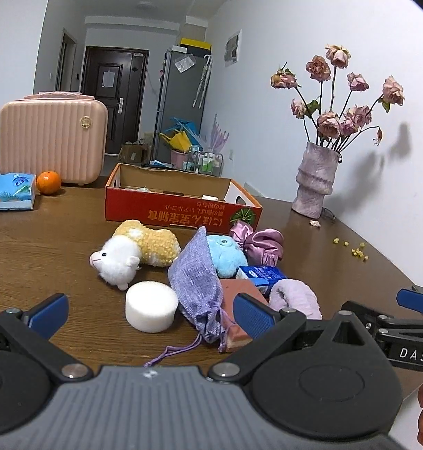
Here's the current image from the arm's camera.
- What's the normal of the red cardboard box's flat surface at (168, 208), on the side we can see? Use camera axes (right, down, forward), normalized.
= x=0.21, y=0.48, z=-0.85
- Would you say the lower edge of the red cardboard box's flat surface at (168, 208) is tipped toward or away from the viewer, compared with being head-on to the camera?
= away
